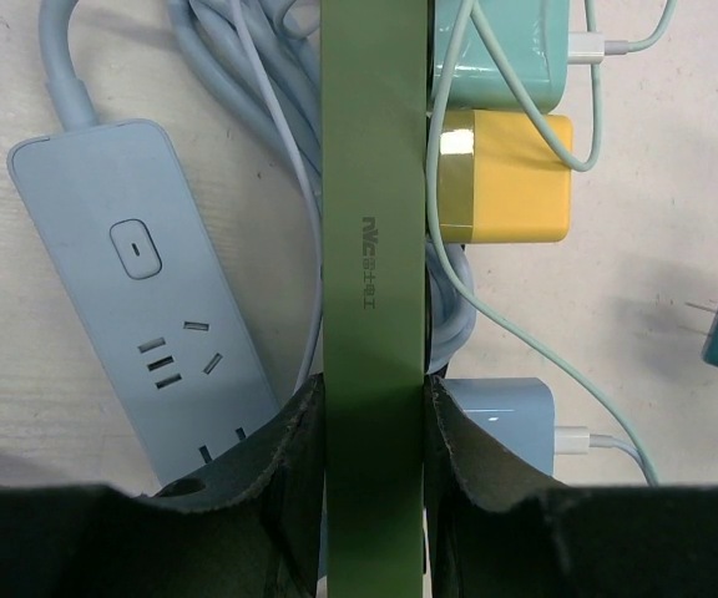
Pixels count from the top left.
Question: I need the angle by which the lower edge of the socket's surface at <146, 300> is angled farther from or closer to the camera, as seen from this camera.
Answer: Farther from the camera by 1 deg

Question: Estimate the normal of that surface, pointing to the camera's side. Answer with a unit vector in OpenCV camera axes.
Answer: [0.40, 0.02, -0.92]

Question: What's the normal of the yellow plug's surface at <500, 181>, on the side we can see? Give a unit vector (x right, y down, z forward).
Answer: [0.08, 0.05, -1.00]

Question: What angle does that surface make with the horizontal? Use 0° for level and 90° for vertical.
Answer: 18 deg

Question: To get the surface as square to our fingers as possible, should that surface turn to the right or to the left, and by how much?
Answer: Turn it to the left by 13 deg

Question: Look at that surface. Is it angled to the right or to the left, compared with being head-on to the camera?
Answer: To the right

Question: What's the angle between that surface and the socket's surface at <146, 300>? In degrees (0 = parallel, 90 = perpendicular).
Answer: 19 deg

